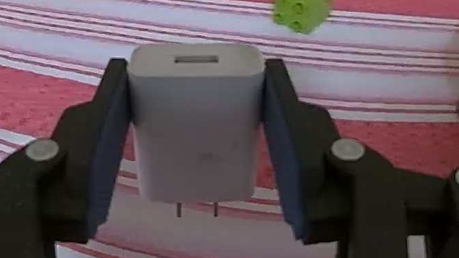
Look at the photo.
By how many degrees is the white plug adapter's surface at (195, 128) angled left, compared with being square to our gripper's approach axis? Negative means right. 2
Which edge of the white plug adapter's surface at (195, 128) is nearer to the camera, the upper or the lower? The upper edge
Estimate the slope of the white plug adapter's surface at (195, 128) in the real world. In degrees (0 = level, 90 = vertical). 76 degrees
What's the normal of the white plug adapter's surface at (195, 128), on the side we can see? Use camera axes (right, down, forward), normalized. (0.05, 0.57, -0.82)
